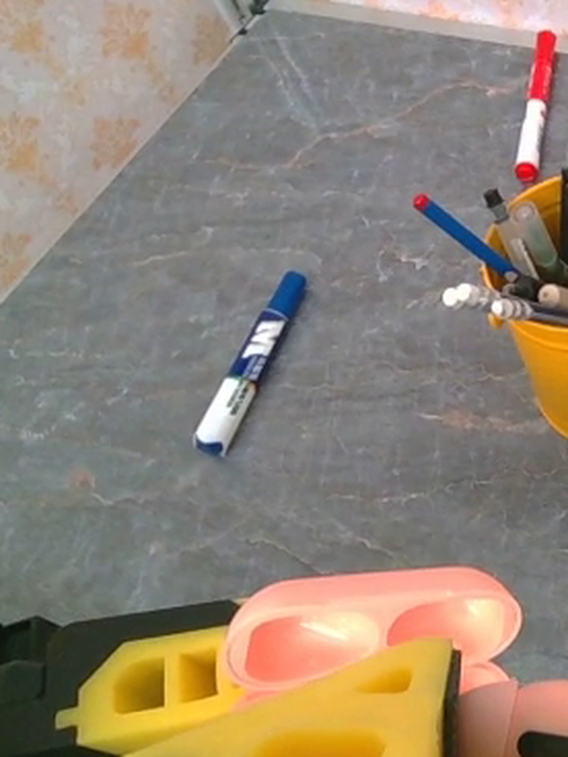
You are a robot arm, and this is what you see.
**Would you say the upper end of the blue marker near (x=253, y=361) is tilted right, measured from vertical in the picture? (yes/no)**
Yes

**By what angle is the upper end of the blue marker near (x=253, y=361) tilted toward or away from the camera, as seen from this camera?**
22° away from the camera

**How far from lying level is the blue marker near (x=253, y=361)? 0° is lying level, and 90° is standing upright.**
1°

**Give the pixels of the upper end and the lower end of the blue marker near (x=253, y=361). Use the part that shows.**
(x=299, y=273) and (x=204, y=452)

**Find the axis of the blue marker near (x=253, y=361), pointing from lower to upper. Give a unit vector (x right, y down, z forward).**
(0.40, -0.84, 0.37)

